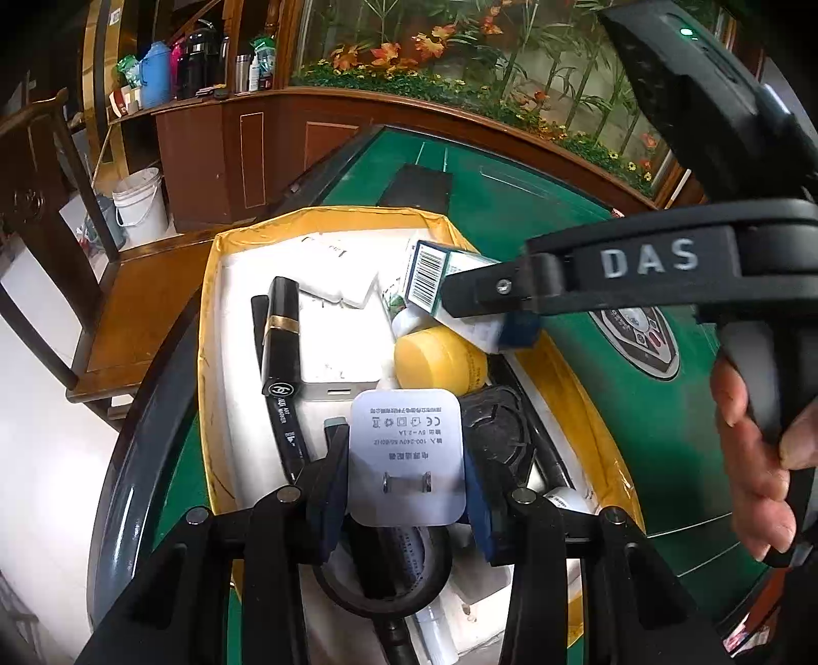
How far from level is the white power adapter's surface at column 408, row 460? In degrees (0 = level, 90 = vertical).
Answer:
16 degrees
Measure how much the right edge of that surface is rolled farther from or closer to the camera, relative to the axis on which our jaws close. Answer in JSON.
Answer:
{"direction": "farther", "degrees": 2}
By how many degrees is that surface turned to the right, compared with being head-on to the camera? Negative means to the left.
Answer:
3
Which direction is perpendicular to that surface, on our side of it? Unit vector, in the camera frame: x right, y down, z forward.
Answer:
x=0.06, y=-0.44, z=-0.90
